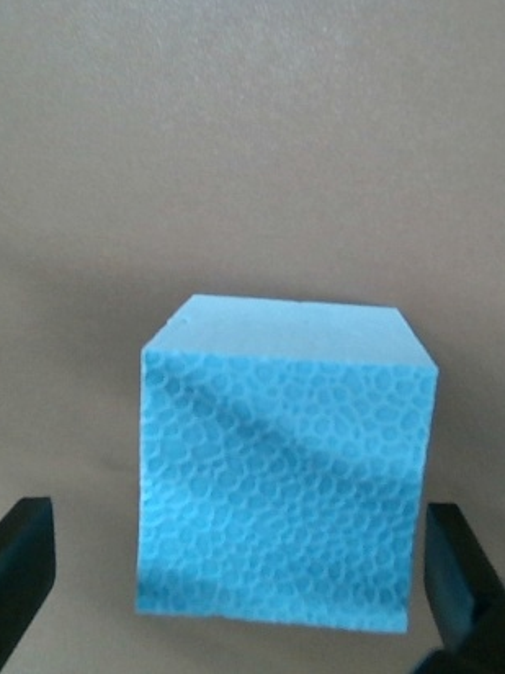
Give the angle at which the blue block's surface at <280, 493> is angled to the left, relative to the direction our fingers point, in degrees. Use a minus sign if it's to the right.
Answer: 3
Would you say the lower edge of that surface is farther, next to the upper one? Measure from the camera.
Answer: yes
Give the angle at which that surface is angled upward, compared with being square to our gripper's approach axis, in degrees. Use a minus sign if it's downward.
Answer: 0
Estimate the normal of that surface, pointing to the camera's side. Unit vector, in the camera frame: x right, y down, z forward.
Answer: x=-0.09, y=0.20, z=-0.98
